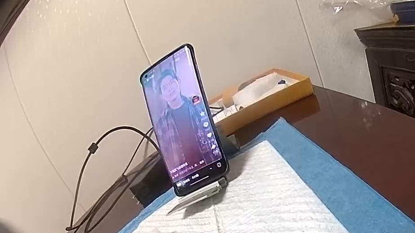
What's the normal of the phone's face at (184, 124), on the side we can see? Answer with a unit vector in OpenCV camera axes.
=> [-0.44, -0.03, -0.90]
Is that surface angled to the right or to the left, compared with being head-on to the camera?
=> to the left
